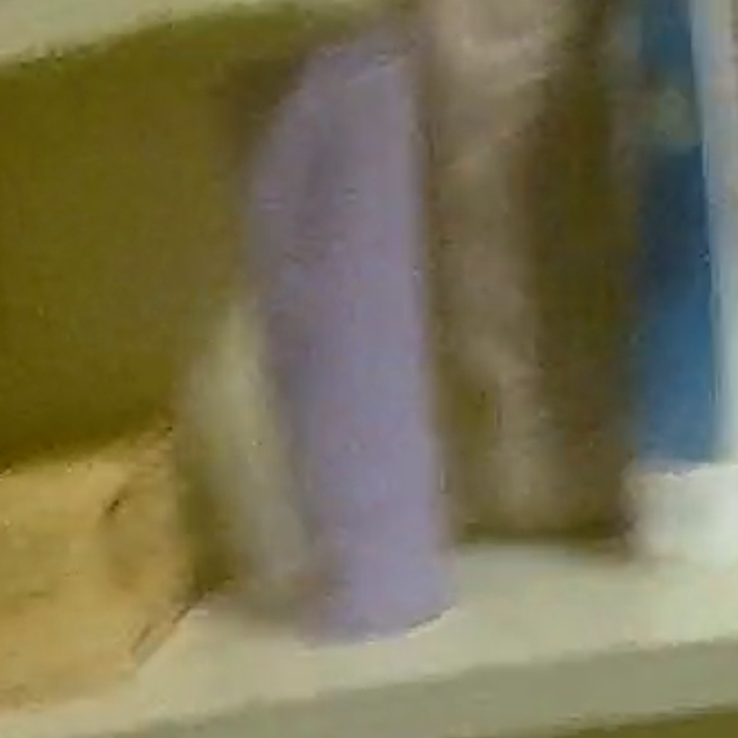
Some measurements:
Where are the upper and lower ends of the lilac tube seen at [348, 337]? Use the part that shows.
[327, 40] and [383, 636]
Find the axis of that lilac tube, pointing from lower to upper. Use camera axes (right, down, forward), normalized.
(-0.13, -0.99, -0.08)
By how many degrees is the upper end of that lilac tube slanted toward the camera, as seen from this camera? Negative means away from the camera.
4
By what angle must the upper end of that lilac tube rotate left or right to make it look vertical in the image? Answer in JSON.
{"turn": "right", "degrees": 5}
